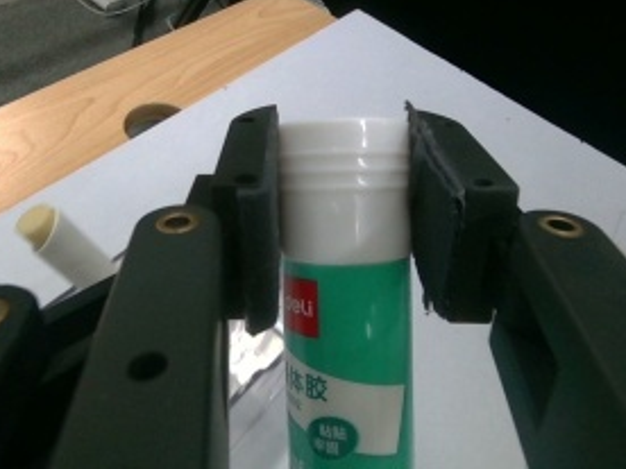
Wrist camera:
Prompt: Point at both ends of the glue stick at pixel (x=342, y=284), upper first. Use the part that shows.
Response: (x=338, y=119) and (x=347, y=468)

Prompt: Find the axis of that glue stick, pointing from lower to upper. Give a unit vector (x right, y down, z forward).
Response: (-0.02, -1.00, -0.07)

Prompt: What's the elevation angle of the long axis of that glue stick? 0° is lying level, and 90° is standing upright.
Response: 41 deg.

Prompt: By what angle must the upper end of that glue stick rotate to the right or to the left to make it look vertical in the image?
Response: Turn it to the right by 1 deg.

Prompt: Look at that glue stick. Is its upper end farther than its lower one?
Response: No.

